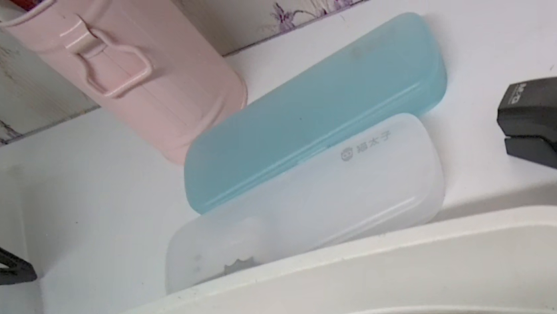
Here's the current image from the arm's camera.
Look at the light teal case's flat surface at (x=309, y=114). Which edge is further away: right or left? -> Left.
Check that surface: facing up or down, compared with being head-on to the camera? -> Up.
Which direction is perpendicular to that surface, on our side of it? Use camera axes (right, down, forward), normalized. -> (-0.60, -0.56, -0.56)
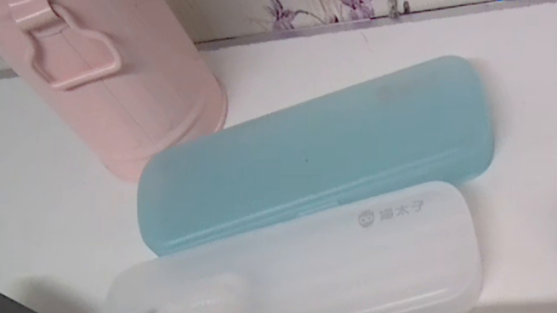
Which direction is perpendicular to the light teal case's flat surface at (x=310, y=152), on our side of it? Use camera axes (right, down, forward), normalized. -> (-0.43, -0.66, -0.62)
